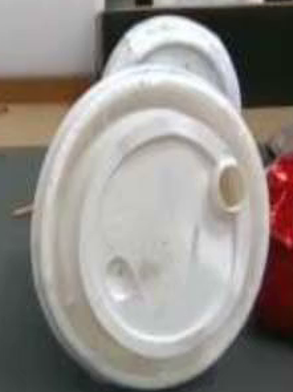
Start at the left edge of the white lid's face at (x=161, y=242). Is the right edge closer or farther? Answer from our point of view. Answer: Farther.
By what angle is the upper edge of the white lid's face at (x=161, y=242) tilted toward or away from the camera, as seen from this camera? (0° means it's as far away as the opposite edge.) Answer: 7° toward.
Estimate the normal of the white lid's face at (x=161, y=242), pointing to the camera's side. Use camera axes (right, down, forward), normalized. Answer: x=0.33, y=0.07, z=-0.94
